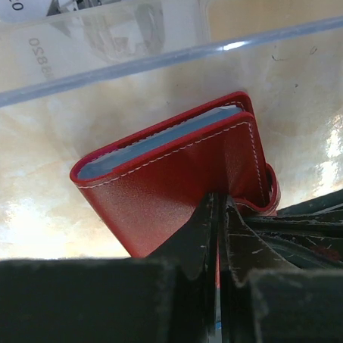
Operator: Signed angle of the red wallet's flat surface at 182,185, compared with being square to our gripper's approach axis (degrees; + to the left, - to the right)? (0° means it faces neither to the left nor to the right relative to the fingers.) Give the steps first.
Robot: Normal (right, down, forward): (0.21, 0.55, -0.81)
Fingers: (0.09, -0.78, 0.62)
Result: -19
